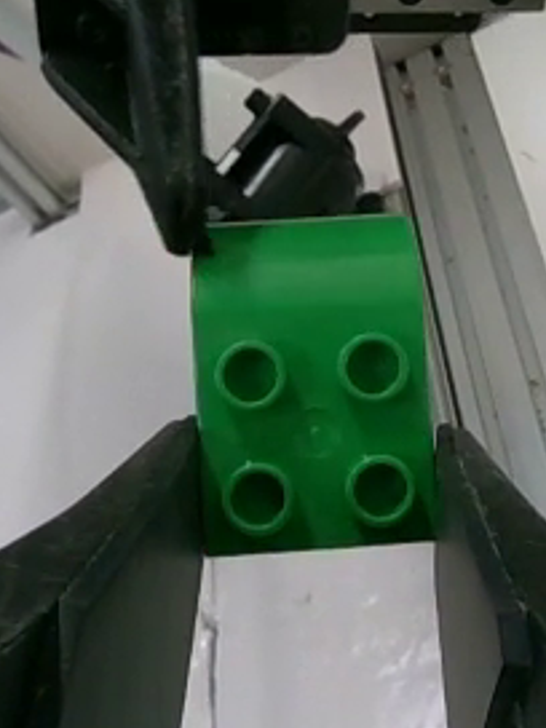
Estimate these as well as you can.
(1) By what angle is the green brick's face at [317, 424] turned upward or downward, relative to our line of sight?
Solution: 7 degrees downward.
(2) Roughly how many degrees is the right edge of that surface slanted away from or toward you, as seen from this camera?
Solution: 0 degrees.
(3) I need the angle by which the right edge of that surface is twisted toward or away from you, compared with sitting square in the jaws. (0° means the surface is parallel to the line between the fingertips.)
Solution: 3 degrees away from me.
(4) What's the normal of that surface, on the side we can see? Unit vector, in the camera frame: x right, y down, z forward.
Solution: (-0.04, 0.07, -1.00)
